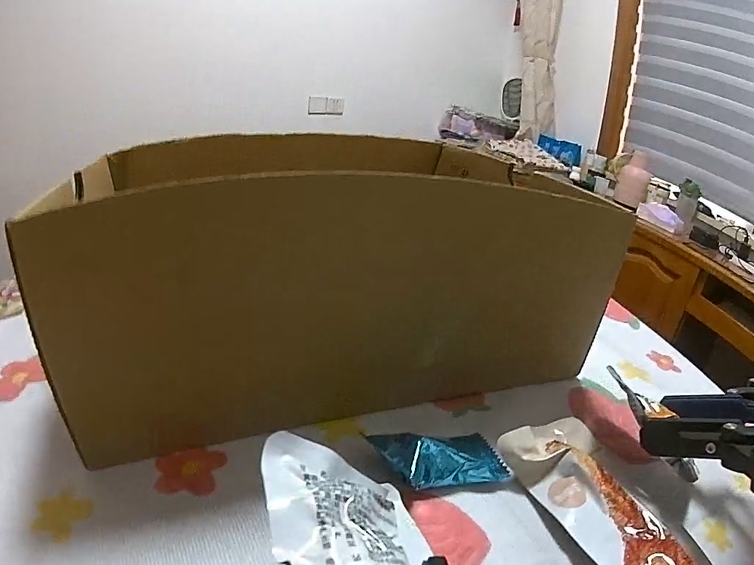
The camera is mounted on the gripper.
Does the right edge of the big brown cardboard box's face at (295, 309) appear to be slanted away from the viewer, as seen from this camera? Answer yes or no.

yes

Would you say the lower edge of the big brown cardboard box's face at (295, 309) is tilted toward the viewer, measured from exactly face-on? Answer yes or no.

no

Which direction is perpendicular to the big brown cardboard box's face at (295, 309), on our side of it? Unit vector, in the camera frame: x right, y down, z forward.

x=0.39, y=0.43, z=-0.82

